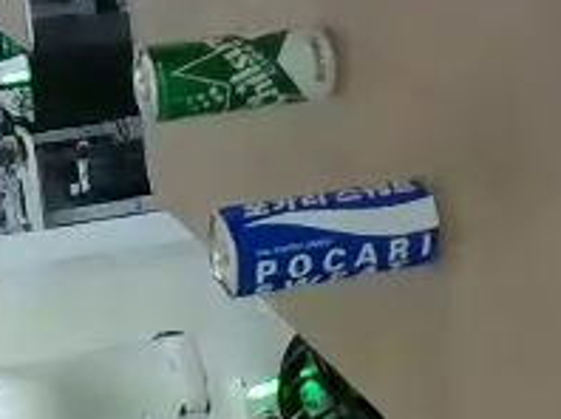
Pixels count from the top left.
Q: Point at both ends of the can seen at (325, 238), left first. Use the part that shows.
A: (211, 261) and (439, 215)
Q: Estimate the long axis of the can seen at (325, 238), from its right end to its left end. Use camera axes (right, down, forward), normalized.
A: [-0.92, 0.18, -0.36]
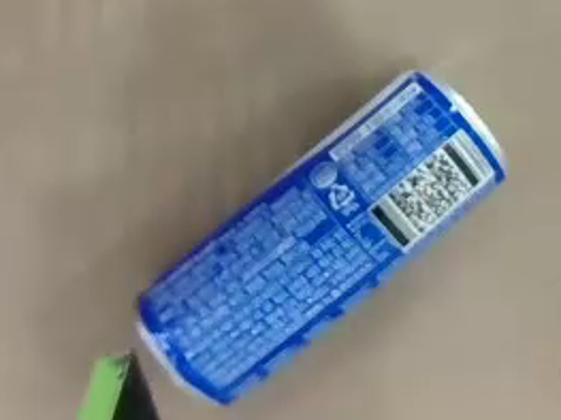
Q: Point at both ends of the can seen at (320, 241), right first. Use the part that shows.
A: (472, 108) and (165, 369)
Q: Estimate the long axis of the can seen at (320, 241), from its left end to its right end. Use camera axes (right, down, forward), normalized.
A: [0.76, -0.65, -0.07]
